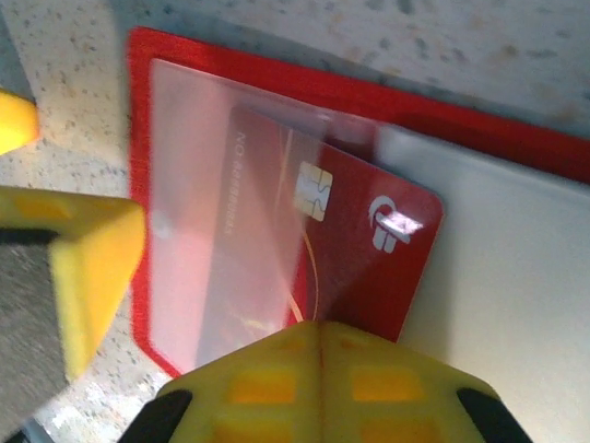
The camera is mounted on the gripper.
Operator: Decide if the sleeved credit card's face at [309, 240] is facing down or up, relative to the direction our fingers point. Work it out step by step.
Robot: Normal (right, down, forward): (-0.63, 0.26, -0.73)
Fingers: (0.05, -0.52, 0.85)
Result: Up
